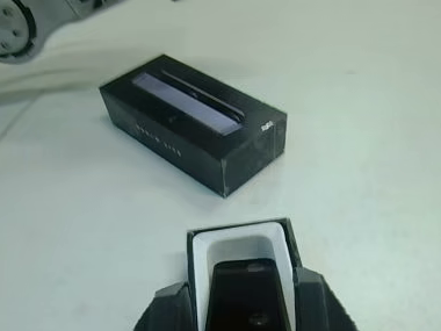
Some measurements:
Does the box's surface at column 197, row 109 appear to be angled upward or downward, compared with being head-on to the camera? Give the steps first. Normal (right, down, forward): (-0.11, -0.75, -0.65)
Result: Upward.
